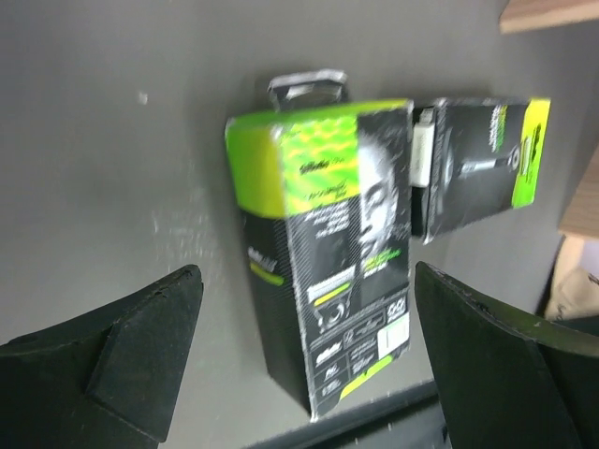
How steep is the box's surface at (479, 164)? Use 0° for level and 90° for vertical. 0°.
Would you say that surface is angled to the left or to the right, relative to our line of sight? Right.
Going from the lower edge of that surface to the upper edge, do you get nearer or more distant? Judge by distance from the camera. Nearer.
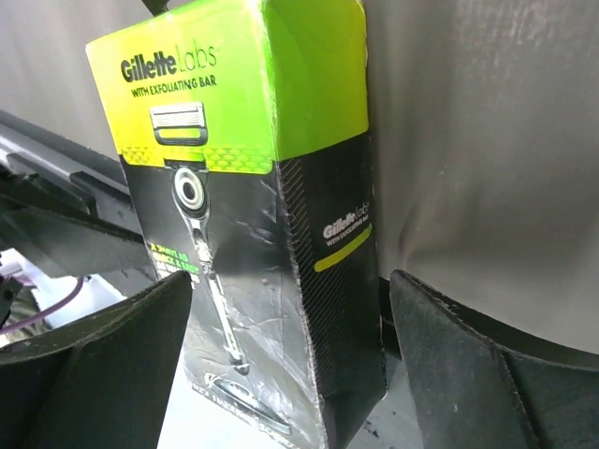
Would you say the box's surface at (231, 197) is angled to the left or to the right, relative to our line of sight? Left.
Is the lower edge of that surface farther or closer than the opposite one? Farther.
